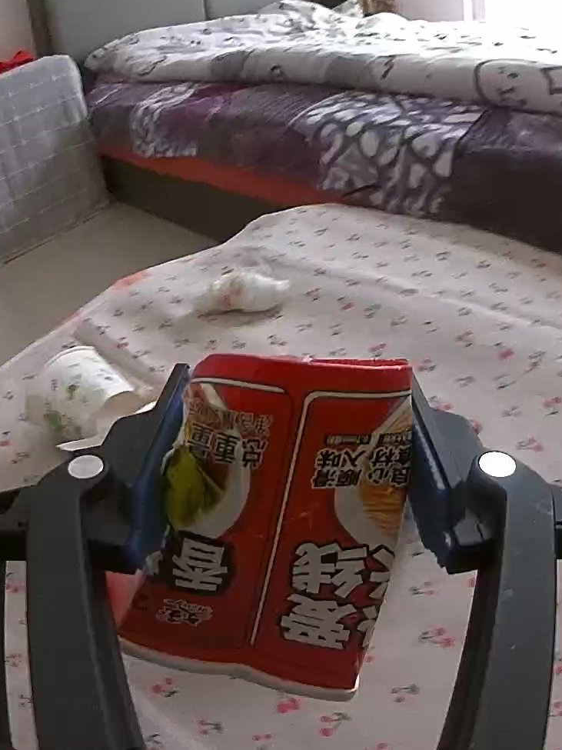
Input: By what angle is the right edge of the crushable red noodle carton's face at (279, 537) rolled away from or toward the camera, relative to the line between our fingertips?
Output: 1 degree away.
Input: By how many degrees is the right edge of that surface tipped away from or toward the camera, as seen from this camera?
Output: 1 degree toward.
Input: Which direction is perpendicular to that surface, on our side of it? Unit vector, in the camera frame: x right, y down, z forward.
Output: [-0.01, 0.01, -1.00]
